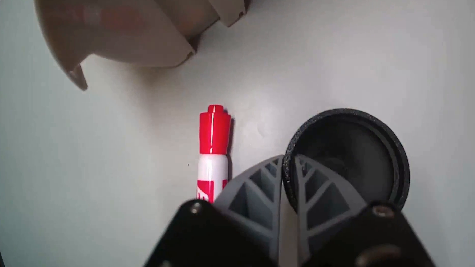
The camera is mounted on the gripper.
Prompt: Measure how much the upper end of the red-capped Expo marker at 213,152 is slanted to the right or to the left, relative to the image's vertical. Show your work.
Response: Ends: upper 214,104; lower 212,202
Result: To the right by 1 deg.

